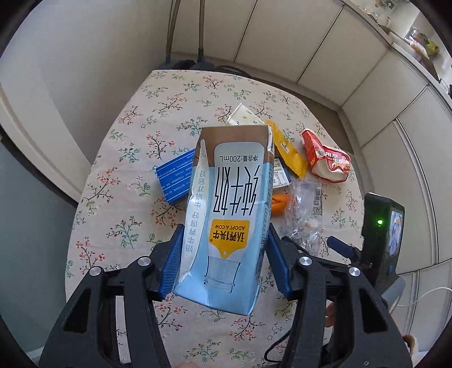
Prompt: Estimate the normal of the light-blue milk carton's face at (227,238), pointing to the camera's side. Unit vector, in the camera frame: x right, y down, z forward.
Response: (-0.36, -0.31, -0.88)

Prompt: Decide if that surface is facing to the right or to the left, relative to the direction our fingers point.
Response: left

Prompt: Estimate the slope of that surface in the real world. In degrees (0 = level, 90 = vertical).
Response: 35°

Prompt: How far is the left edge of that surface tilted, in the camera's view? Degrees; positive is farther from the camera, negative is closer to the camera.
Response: 21

